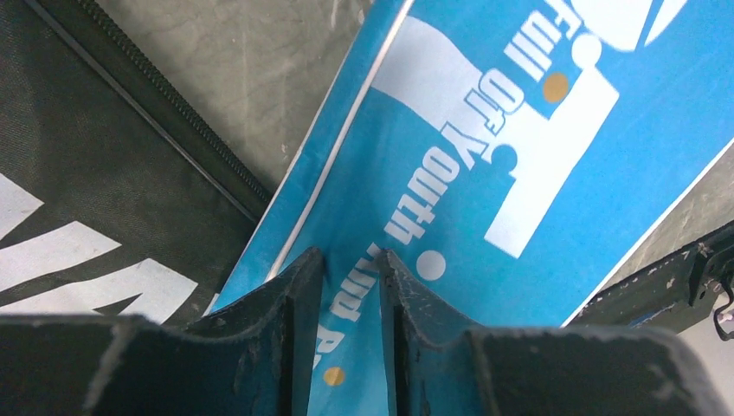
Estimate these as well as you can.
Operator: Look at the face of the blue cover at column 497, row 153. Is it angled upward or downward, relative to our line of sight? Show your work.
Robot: Normal (right, down, forward): (0.22, 0.27, -0.94)
Result: downward
